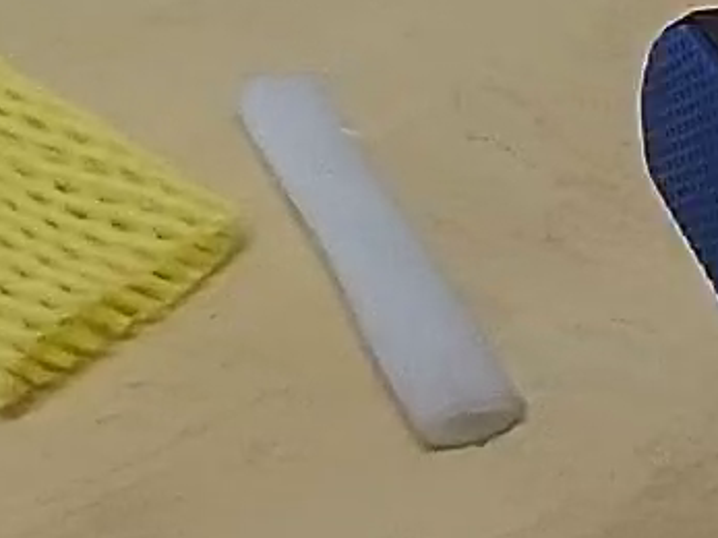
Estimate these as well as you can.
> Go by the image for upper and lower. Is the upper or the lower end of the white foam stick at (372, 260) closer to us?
The lower end.
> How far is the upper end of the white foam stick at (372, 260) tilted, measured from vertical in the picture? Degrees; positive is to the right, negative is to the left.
-31
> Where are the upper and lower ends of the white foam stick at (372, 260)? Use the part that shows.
(261, 73) and (484, 444)
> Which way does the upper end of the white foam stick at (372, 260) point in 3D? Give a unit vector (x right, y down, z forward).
(-0.42, -0.72, 0.56)
